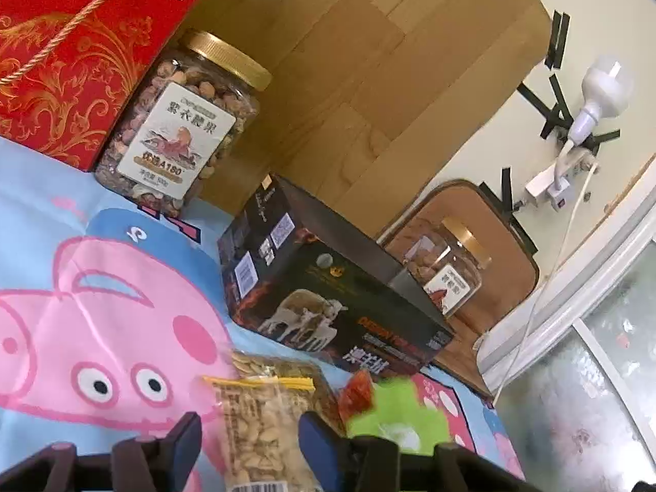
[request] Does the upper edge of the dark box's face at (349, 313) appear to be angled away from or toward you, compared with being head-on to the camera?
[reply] Toward me
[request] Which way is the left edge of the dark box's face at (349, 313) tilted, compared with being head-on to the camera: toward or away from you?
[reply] Toward me
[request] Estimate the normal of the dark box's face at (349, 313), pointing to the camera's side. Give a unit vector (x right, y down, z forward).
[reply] [0.31, 0.49, -0.82]
